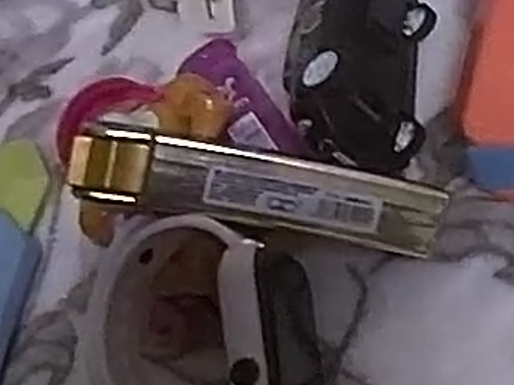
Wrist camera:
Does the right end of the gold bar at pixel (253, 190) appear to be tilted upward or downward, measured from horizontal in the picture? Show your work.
Ends: right (440, 231); left (65, 158)
Result: down
